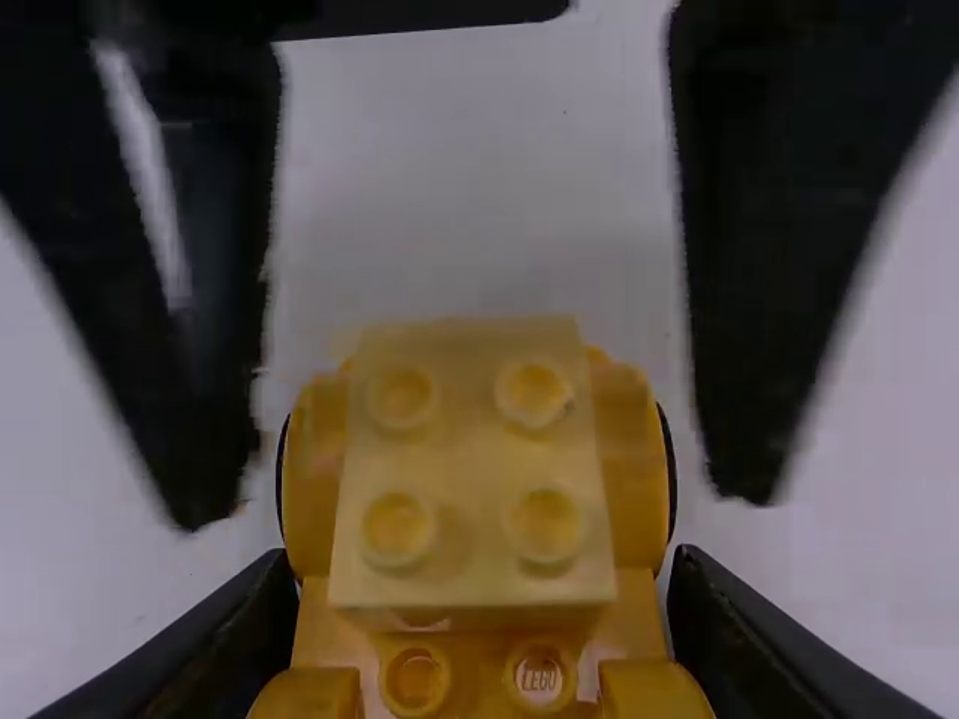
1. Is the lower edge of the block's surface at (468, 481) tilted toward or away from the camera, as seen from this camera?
toward the camera
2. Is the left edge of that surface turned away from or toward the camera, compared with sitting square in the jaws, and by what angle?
1° away from the camera
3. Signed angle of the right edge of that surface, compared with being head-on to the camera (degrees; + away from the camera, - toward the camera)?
-3
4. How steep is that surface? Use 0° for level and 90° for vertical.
7°
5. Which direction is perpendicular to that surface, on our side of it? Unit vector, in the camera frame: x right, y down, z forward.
x=-0.04, y=-0.48, z=-0.87
